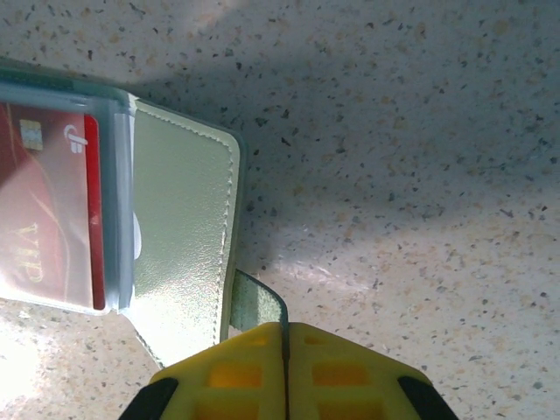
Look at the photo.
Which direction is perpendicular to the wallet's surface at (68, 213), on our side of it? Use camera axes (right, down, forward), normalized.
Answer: x=-0.10, y=0.32, z=-0.94
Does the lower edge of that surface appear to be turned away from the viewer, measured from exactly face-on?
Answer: Yes
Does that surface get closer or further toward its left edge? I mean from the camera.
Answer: Further
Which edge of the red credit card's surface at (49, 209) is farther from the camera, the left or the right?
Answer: Left
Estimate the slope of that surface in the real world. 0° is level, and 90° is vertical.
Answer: 2 degrees
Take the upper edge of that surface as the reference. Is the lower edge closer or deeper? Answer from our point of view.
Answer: Deeper
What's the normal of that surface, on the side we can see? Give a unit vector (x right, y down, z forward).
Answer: x=-0.14, y=0.32, z=-0.94
